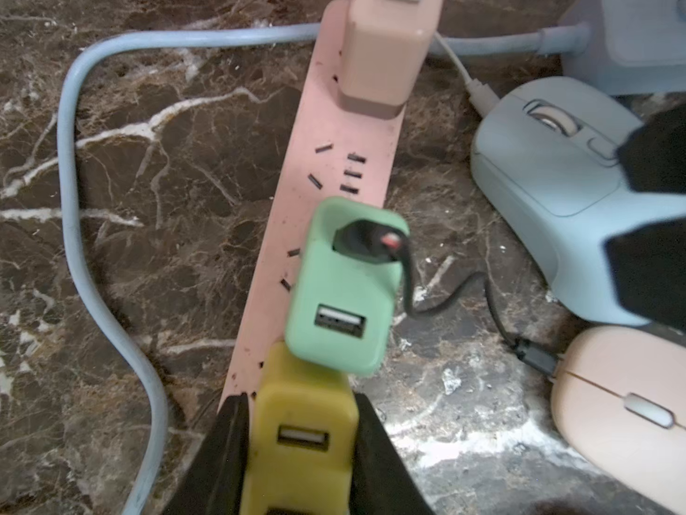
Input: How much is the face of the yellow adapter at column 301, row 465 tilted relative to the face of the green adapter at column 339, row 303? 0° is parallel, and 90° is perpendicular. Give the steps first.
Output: Normal (right, down, forward): (0.14, 0.03, -0.99)
Other normal: (0.11, 0.03, -0.99)
Result: 2 degrees.
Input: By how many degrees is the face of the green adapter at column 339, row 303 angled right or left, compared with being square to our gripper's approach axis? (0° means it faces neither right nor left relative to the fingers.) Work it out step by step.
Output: Normal (right, down, forward): (0.11, 0.03, -0.99)
Fingers: (-0.14, -0.51, 0.85)
Result: 3 degrees left.
